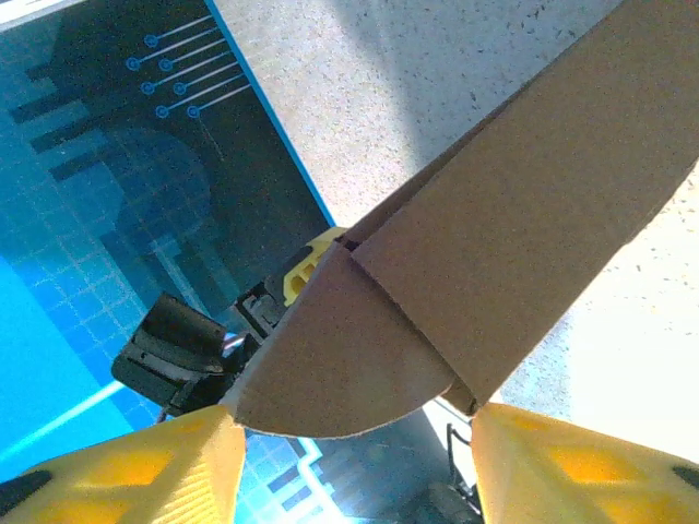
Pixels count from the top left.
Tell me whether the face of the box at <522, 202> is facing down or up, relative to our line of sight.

up

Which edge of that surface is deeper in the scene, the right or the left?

the right edge

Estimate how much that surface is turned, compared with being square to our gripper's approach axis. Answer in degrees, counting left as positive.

-16

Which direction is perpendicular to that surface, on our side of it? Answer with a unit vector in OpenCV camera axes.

[0.23, -0.10, -0.97]

